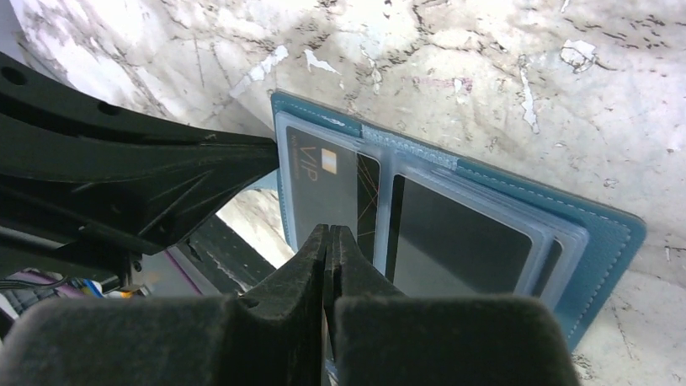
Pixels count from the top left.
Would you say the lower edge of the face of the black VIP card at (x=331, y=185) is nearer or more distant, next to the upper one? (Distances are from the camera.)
more distant
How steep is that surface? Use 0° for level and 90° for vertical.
3°
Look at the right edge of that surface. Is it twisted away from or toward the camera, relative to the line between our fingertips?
toward the camera
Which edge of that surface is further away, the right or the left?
the left edge
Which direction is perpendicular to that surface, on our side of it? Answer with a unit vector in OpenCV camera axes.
[-0.64, 0.41, -0.65]
